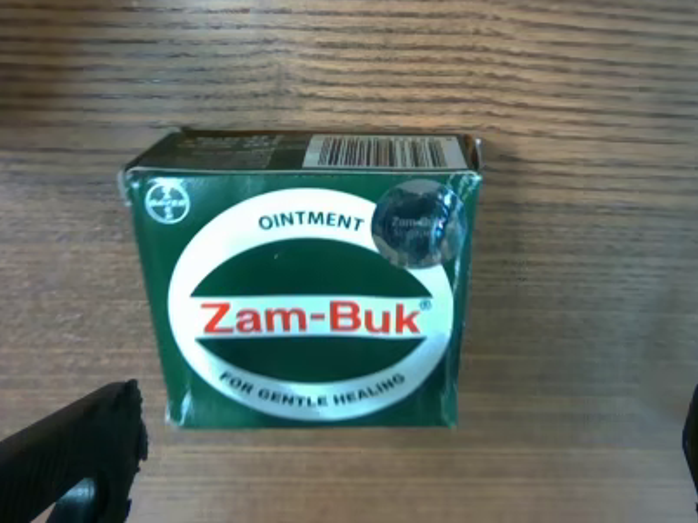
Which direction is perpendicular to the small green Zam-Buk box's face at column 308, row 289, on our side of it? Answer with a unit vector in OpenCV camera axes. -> (-0.08, 0.49, -0.87)
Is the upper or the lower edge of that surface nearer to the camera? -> The upper edge.
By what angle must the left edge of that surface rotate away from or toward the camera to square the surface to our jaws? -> Turn it away from the camera by 2 degrees.
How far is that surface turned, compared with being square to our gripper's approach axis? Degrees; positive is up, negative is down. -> 1
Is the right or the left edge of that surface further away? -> The left edge.
